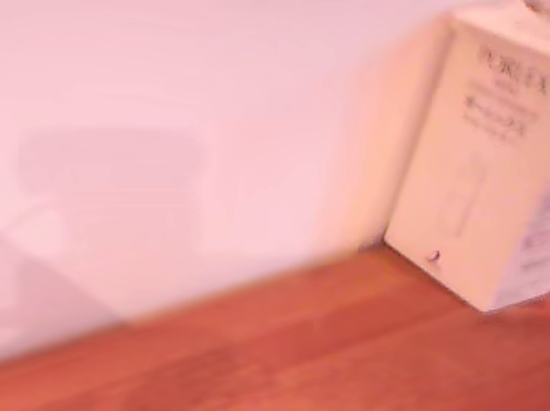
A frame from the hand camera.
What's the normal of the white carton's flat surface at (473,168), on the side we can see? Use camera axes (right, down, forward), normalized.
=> [-0.77, 0.22, -0.59]
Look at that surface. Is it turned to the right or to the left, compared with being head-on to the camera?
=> To the left
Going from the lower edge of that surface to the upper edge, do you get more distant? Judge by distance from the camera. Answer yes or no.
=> No
